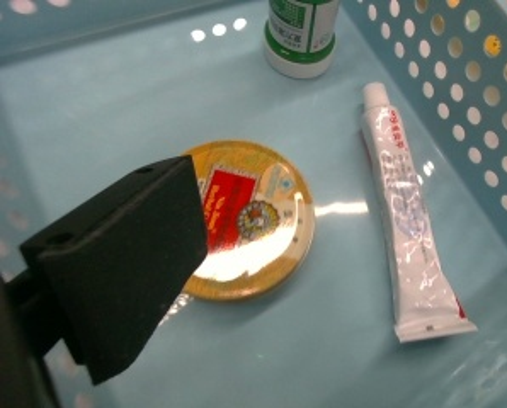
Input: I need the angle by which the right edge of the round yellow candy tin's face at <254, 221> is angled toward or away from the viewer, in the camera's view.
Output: 4° toward the viewer
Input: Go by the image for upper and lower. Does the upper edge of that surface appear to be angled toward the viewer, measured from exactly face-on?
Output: nope
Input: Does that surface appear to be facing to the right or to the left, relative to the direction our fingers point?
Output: to the right
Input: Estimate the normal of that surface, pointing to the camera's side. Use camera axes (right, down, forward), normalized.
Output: [-0.07, -0.32, -0.94]
